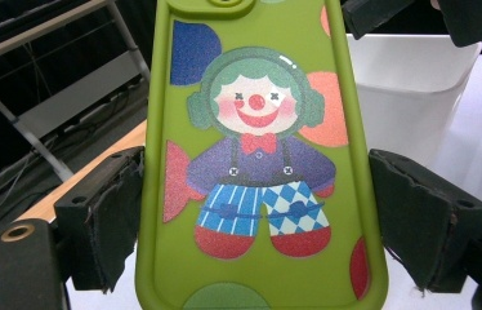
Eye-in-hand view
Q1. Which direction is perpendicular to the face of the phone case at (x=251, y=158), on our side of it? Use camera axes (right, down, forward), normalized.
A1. x=0.06, y=-0.30, z=-0.95

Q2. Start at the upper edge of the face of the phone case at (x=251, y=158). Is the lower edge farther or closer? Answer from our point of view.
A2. Closer.

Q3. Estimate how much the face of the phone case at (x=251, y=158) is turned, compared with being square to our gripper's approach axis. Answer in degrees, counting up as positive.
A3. 35

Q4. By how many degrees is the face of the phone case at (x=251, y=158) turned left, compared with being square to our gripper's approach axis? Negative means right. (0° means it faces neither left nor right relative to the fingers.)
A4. -1

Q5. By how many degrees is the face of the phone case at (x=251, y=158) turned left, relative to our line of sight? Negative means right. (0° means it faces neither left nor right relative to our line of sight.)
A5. -6

